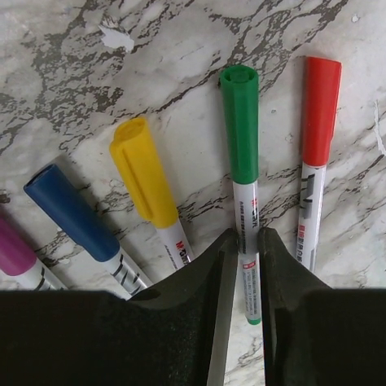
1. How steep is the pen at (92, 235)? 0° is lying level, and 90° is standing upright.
0 degrees
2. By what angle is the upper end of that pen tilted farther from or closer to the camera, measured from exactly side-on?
closer by 32 degrees
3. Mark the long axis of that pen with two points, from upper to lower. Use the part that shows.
(33, 174) and (145, 290)
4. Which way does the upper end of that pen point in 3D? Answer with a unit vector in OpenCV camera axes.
x=-0.41, y=-0.72, z=-0.56
